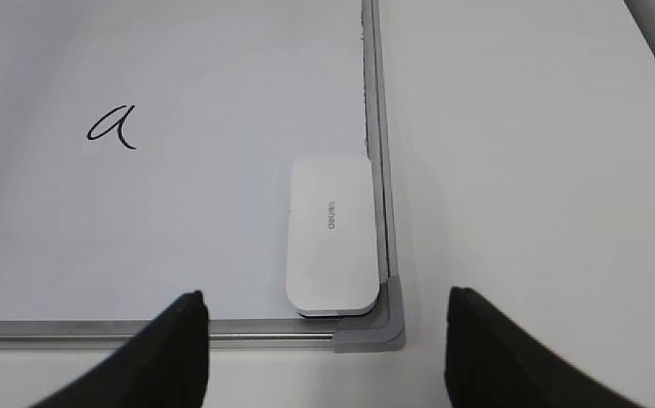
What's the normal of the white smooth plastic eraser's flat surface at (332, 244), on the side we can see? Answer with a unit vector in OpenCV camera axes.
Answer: [-0.05, -0.59, -0.80]
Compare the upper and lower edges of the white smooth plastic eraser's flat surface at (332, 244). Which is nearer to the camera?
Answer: The lower edge.
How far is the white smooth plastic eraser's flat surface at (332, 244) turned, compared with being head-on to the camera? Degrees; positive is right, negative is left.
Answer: -3
